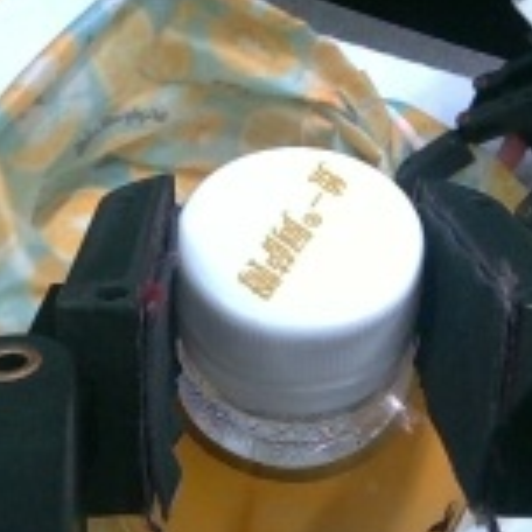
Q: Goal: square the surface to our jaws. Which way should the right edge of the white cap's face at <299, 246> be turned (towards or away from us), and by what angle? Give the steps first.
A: Normal (right, down, forward): [0.04, -0.62, -0.78]
Line between the fingertips: [1.00, 0.00, 0.05]
Result: 0 deg
